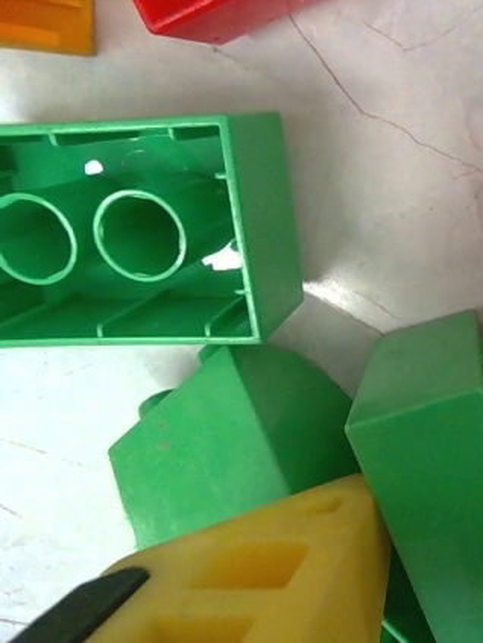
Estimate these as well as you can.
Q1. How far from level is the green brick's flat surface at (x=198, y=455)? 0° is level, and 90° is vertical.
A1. 33 degrees

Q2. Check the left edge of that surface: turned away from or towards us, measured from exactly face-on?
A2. away from us

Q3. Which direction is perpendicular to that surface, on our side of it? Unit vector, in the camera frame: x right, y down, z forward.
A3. x=-0.70, y=-0.09, z=-0.71

